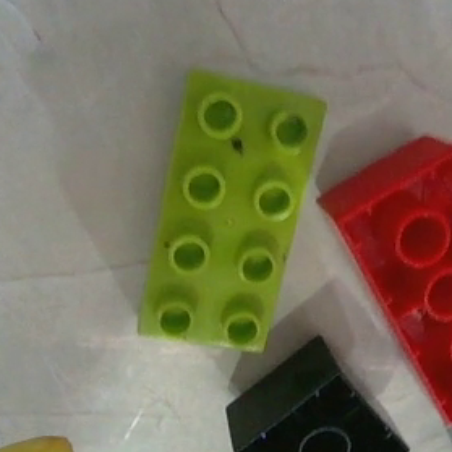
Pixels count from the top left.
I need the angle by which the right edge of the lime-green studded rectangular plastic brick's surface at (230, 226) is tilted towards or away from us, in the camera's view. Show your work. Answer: Normal (right, down, forward): x=0.10, y=0.26, z=-0.96
Result: 6° away
